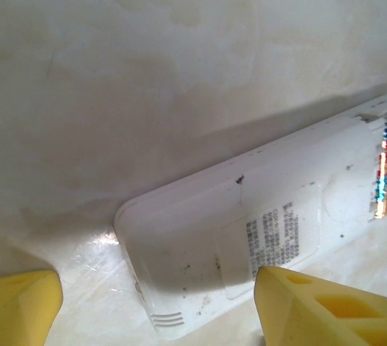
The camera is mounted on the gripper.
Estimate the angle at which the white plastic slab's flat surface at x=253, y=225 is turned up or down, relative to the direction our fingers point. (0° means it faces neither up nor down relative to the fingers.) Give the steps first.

Normal (right, down, forward): [0.47, 0.30, -0.83]
Fingers: [-0.12, -0.43, 0.89]
Result: up by 7 degrees

